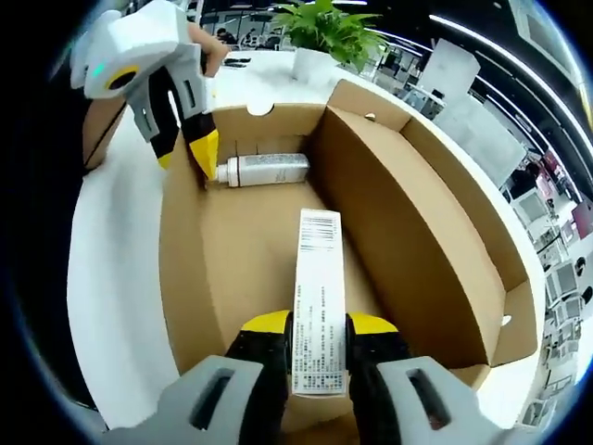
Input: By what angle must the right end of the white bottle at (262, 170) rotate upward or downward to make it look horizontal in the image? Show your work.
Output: Ends: right (309, 168); left (216, 174)
Result: Turn it down by 4 degrees.
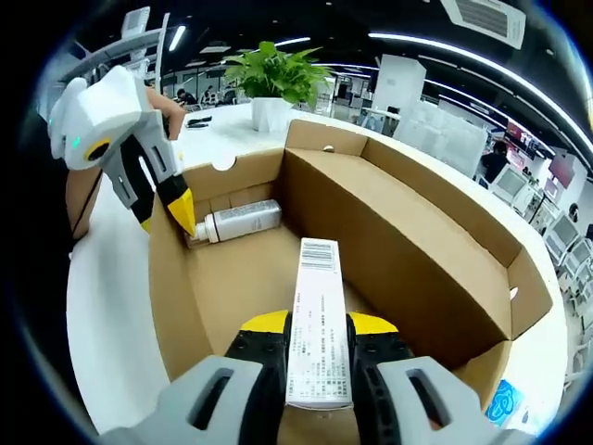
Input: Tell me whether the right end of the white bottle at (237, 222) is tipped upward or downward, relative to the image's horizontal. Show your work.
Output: Ends: right (281, 210); left (193, 235)
Result: Up.
